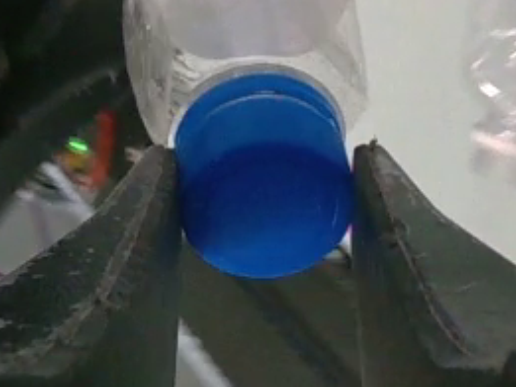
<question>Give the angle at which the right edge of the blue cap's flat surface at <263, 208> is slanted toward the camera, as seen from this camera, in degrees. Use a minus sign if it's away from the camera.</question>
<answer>-1</answer>
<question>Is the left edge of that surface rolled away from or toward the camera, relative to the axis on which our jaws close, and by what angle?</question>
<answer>2° toward.</answer>
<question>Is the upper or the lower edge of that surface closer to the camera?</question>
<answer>Upper.</answer>
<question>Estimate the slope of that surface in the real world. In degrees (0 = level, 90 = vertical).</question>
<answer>47°.</answer>
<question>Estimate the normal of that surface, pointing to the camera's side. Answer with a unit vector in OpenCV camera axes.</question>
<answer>x=0.01, y=0.53, z=-0.85</answer>
